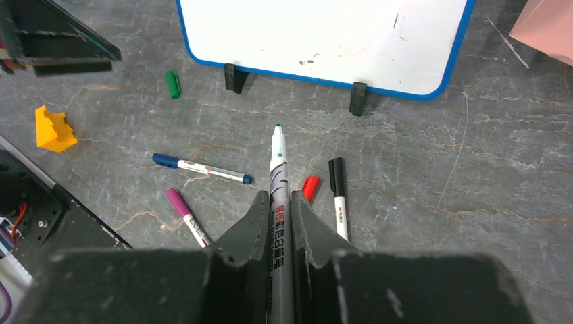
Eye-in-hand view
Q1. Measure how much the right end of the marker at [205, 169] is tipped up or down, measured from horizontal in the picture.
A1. 12° down

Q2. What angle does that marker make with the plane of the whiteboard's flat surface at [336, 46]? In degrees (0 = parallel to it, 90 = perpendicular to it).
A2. 5°

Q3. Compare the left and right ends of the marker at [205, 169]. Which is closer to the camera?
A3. right

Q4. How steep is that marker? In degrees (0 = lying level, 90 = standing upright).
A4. 1°

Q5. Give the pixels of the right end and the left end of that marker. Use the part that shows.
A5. [253, 180] and [152, 157]

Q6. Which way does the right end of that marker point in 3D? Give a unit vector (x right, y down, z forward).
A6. (0.93, 0.17, -0.33)

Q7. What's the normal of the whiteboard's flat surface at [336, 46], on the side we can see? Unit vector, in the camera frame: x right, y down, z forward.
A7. (-0.45, 0.54, -0.71)

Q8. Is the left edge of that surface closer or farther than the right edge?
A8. farther

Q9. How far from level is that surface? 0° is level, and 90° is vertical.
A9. 47°

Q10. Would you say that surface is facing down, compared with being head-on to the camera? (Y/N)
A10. Y

